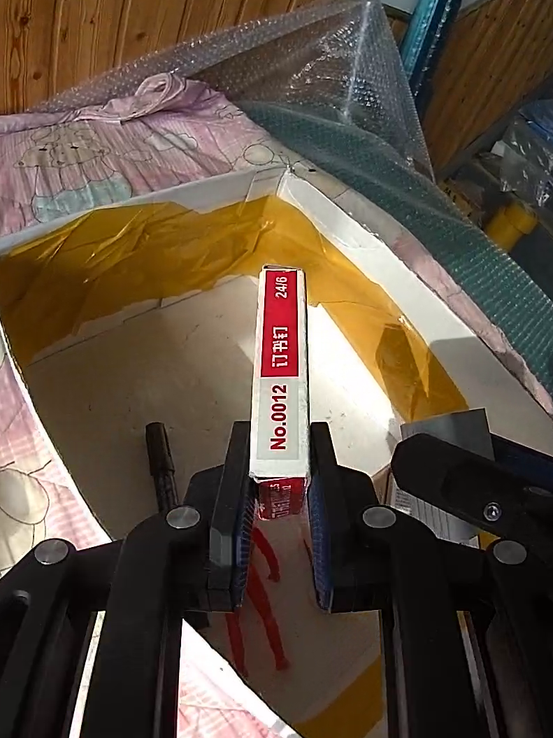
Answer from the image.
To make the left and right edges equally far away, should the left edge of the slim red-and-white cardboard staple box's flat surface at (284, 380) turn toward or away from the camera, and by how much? turn it toward the camera by 1°
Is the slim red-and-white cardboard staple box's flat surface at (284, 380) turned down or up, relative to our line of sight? up
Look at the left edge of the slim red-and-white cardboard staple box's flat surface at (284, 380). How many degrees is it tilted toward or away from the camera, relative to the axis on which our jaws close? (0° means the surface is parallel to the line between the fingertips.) away from the camera by 2°
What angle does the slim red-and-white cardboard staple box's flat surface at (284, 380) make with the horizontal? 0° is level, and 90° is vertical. 19°
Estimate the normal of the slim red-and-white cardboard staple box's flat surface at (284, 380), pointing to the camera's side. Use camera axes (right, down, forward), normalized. (-0.03, -0.53, -0.85)
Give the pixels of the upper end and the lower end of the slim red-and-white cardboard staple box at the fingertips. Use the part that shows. (281, 266) and (280, 518)
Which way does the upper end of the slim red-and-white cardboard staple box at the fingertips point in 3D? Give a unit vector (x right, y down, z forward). (0.01, -0.86, 0.52)
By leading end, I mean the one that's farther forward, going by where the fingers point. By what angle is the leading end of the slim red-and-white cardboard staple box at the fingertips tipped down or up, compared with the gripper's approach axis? up by 38°
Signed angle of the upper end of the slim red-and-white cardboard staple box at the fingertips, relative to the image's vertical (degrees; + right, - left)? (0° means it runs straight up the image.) 0
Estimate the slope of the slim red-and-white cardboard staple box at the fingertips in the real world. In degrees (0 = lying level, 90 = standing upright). 2°
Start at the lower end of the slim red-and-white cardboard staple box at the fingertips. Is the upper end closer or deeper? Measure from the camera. deeper
